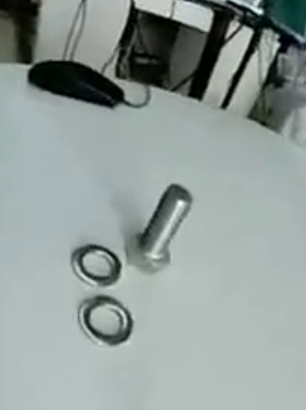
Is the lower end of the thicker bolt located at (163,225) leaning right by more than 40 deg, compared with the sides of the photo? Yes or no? No.
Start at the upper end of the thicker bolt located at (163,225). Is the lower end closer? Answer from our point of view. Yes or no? No.
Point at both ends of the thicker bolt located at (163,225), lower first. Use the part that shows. (144,265) and (182,186)
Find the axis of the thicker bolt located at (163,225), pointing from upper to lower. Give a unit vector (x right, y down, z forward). [-0.35, 0.75, 0.56]
